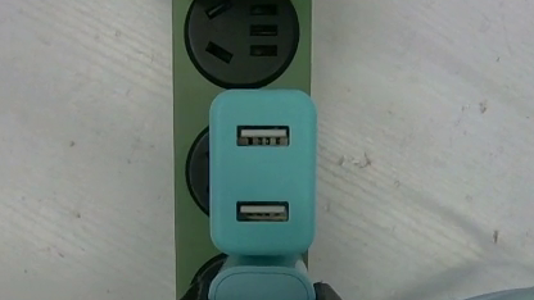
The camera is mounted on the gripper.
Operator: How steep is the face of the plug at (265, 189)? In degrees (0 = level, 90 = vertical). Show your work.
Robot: Normal (right, down, forward): x=0.01, y=0.00, z=-1.00
Up: x=0.00, y=-0.04, z=-1.00
Result: 2°
